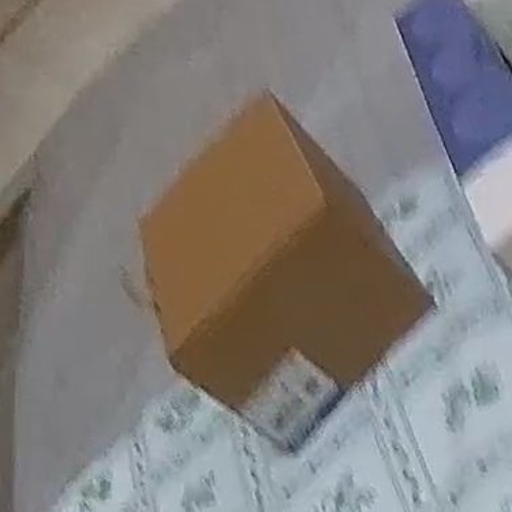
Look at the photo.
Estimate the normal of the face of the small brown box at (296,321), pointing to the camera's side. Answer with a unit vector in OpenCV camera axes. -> [0.20, 0.44, -0.87]
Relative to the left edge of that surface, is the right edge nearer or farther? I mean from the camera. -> farther
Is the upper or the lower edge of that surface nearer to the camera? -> the upper edge
